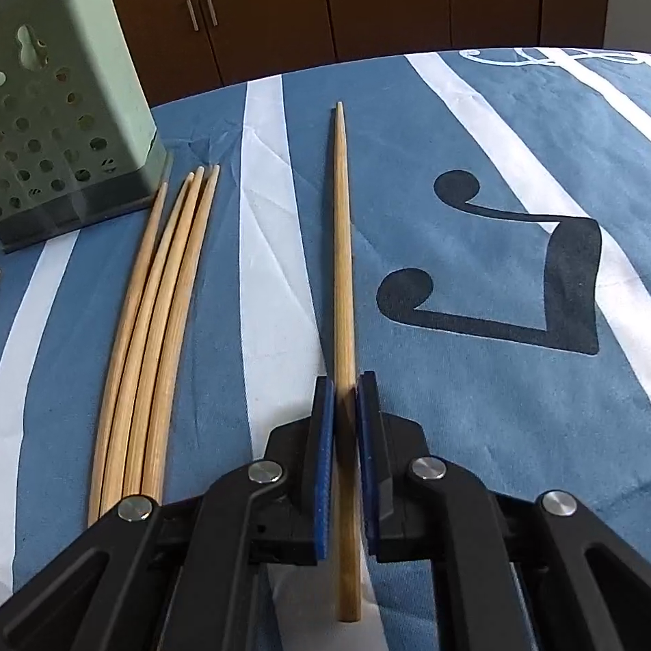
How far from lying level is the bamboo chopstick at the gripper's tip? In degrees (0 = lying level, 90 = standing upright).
1 deg
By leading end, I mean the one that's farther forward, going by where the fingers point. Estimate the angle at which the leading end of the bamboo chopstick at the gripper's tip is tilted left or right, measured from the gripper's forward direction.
left by 1 deg
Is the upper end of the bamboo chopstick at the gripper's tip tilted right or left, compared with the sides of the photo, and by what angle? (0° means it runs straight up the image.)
left by 1 deg
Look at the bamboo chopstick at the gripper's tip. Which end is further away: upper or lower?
the upper end
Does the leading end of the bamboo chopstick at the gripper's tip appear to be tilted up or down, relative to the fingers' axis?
up
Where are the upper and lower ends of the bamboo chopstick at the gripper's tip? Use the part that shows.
340,102 and 350,621
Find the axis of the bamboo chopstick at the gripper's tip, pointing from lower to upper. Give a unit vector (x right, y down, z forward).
(0.01, -0.83, 0.56)
